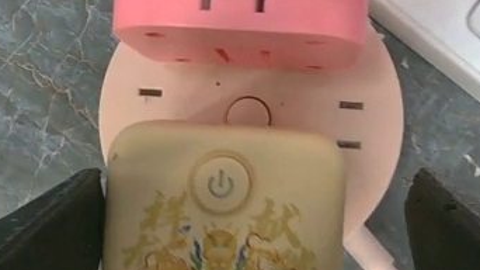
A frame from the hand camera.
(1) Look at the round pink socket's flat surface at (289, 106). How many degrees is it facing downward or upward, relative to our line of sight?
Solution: 0 deg
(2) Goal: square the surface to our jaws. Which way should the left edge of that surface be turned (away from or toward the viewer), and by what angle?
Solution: turn it 4 deg toward the viewer
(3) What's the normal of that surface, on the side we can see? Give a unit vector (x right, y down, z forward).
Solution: x=-0.11, y=0.05, z=-0.99
